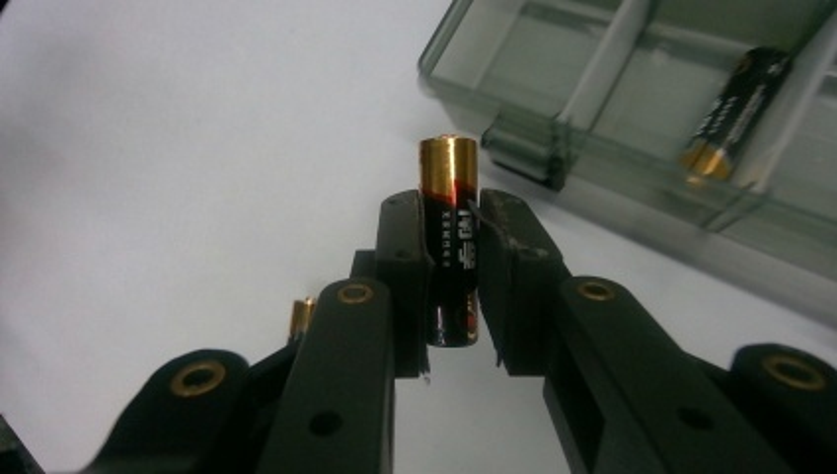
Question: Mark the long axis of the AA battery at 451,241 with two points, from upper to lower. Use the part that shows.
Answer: 447,137 and 454,346

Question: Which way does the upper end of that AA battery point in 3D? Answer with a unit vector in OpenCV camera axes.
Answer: [-0.04, -1.00, -0.02]

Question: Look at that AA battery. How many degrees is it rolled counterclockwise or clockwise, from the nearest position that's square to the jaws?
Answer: counterclockwise by 3°

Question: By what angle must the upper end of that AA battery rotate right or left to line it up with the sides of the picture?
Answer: turn it right by 2°

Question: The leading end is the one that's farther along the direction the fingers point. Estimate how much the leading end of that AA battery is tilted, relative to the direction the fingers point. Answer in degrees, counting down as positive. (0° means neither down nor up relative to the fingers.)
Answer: -73

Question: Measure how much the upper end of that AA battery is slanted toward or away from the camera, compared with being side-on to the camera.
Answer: toward the camera by 2°

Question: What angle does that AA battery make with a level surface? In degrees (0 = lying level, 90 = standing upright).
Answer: 13°

